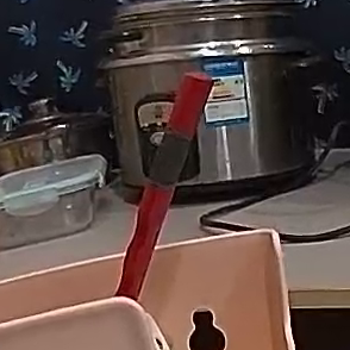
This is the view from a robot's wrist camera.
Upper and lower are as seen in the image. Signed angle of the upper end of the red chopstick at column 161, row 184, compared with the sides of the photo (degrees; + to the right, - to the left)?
18
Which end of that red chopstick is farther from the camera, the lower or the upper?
the lower end
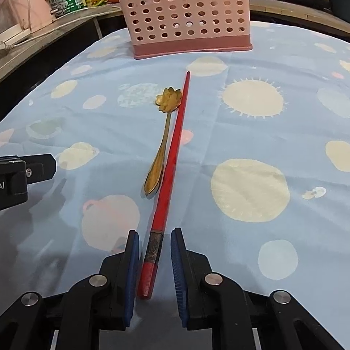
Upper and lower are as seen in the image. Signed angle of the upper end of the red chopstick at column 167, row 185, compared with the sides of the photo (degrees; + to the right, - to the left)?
11
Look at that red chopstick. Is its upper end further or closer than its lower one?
further
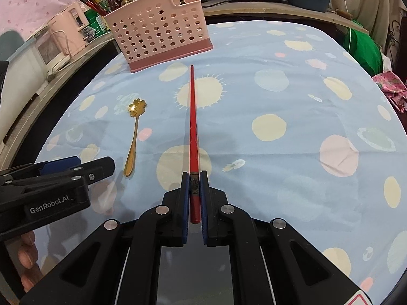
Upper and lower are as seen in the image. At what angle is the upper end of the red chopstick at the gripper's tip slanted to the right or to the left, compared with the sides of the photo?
to the left by 1°
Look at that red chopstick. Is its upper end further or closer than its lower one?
further
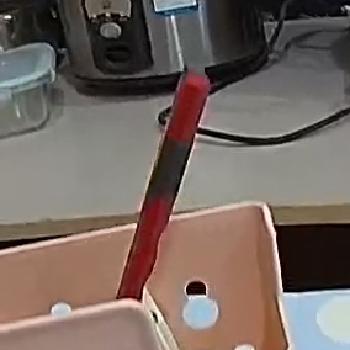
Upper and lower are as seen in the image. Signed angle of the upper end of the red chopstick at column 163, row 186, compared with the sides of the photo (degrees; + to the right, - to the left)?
17
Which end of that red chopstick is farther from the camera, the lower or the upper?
the lower end
